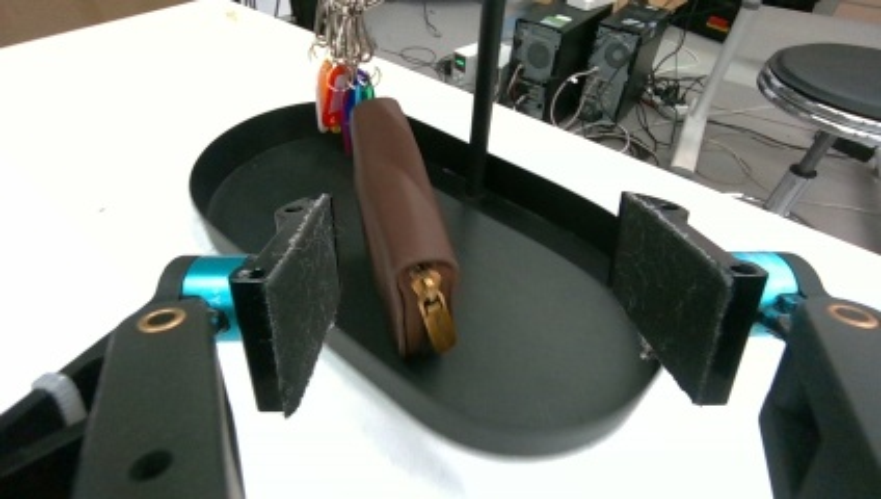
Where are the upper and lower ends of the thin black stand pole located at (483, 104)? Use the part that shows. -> (494, 0) and (474, 197)
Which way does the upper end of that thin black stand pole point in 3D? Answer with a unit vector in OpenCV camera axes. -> (0.03, -0.70, -0.72)
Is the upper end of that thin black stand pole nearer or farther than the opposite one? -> Nearer.
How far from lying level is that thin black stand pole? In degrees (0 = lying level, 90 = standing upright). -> 90°.
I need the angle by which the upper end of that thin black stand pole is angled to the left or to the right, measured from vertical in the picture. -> 6° right.
